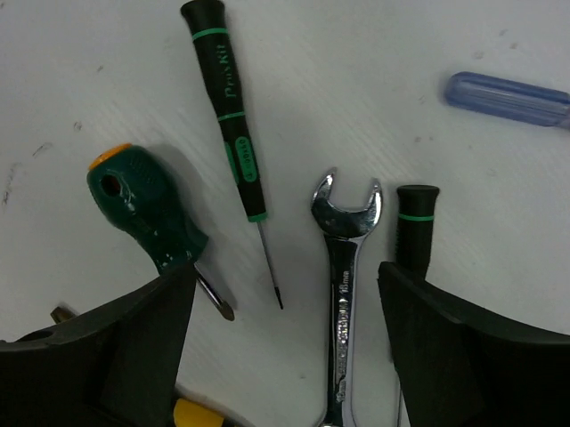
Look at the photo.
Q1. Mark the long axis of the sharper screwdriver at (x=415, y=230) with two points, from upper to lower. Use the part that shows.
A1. (x=418, y=185) and (x=412, y=276)

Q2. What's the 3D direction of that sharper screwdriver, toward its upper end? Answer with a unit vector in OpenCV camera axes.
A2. [-0.03, -0.97, -0.25]

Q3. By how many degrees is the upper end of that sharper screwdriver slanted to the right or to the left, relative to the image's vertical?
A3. 4° to the right

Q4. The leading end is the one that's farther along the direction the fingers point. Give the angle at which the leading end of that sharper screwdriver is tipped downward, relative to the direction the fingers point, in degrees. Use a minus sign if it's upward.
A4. -57

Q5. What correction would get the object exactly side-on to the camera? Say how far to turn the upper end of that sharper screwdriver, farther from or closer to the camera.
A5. Turn it 17° farther from the camera

